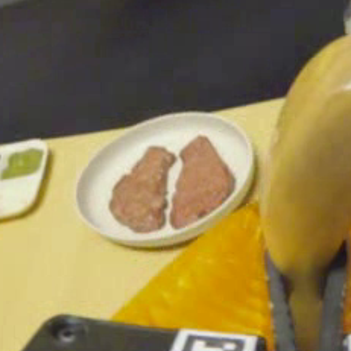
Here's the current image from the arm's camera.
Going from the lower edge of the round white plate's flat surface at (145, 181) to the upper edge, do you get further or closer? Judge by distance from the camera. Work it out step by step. Normal (right, down, forward): x=-0.41, y=-0.64, z=-0.66
Result: Further.
